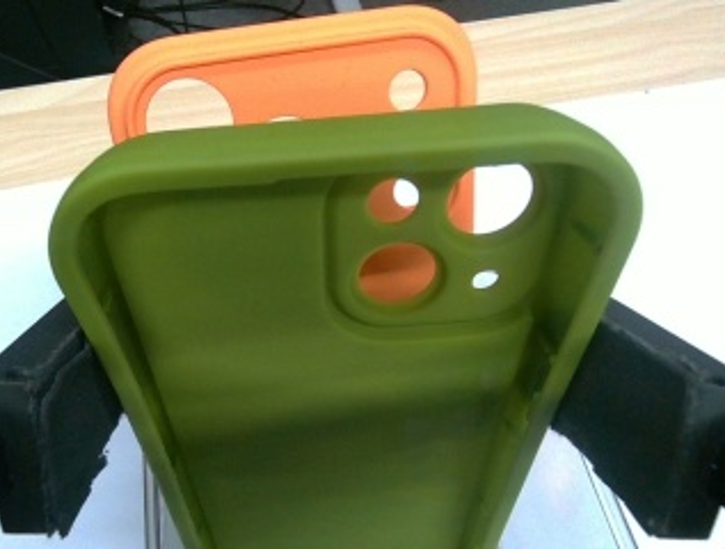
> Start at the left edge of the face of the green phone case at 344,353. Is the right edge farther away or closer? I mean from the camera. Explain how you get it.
Normal (right, down, forward): x=0.17, y=0.51, z=-0.84
Result: farther away
